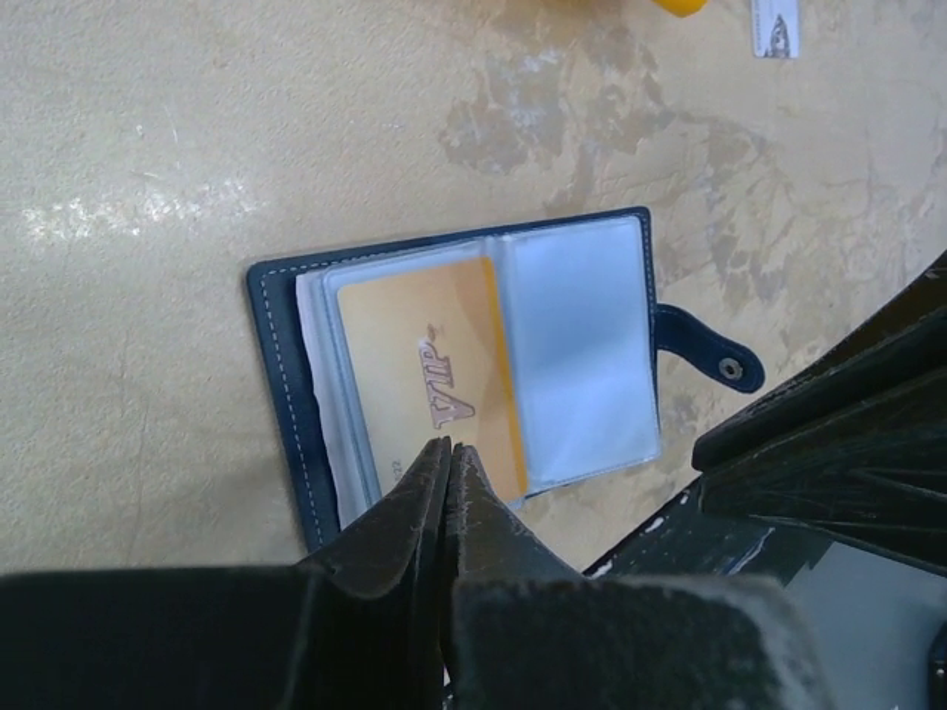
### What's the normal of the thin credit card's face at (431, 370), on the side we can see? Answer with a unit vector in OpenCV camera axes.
x=0.55, y=0.09, z=-0.83

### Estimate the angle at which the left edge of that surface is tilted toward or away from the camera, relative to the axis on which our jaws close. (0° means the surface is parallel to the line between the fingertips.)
Toward the camera by 34°

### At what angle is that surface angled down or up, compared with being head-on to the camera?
Down by 8°

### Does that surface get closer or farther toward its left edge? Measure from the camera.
Closer

